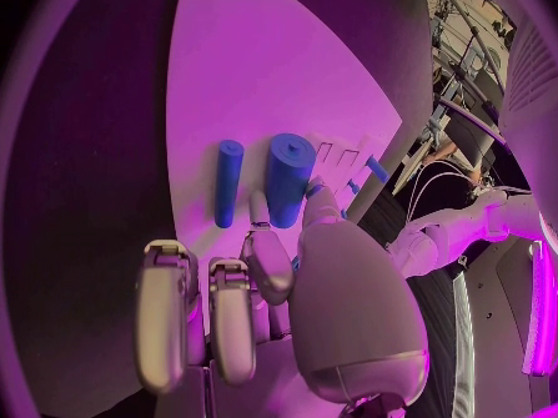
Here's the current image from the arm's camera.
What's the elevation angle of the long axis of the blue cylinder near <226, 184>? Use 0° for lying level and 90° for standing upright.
2 deg

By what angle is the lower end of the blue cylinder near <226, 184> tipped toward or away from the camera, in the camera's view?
39 deg away

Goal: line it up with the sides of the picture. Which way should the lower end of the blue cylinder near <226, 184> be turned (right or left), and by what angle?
Turn it 8 deg right

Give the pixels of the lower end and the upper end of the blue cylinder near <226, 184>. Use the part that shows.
<221, 227> and <233, 140>

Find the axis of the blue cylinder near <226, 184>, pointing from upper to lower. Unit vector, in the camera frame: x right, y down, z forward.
[-0.33, 0.71, 0.62]

